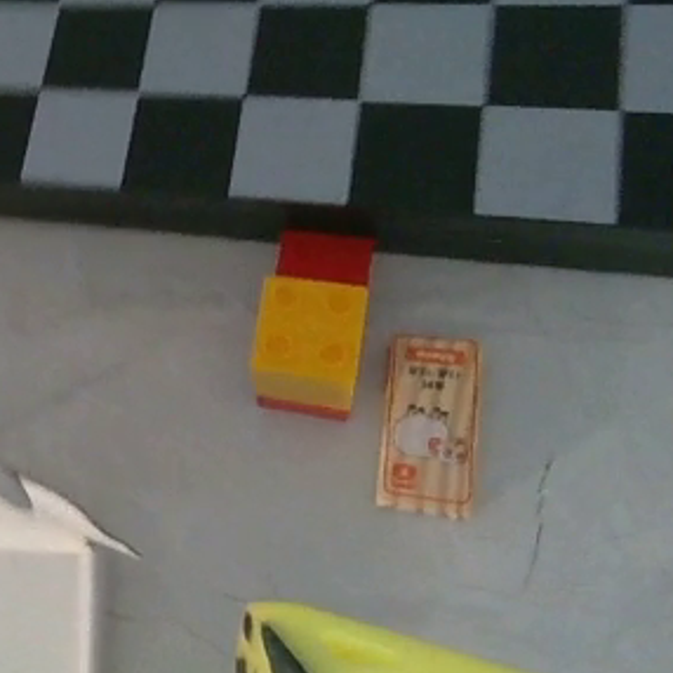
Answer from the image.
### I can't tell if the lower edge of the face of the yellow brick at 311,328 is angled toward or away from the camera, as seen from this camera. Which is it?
toward the camera

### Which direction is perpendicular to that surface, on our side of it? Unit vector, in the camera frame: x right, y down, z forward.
(0.01, -0.21, -0.98)

